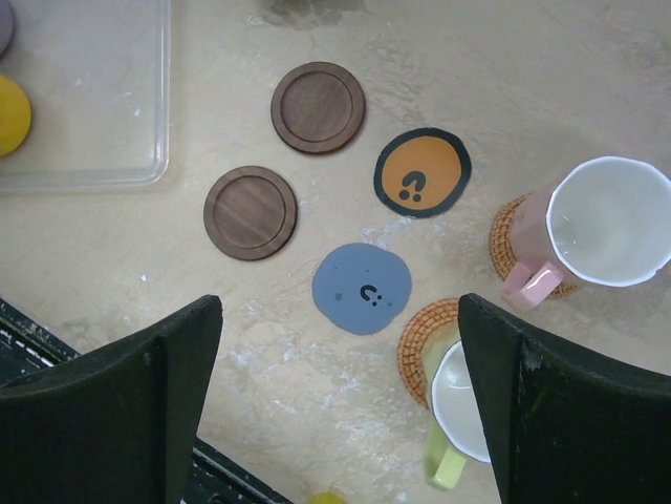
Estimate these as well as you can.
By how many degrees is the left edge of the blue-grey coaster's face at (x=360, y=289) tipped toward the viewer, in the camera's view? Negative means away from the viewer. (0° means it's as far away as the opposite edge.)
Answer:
-2
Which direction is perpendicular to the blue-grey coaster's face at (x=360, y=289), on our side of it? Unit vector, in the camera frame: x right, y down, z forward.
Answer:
(-0.09, -0.06, -0.99)
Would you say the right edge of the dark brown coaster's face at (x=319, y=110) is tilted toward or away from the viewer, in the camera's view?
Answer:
toward
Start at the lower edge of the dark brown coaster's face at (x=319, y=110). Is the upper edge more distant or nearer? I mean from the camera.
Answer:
more distant
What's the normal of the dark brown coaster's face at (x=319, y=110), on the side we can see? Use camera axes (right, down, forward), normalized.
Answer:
(-0.11, -0.08, -0.99)
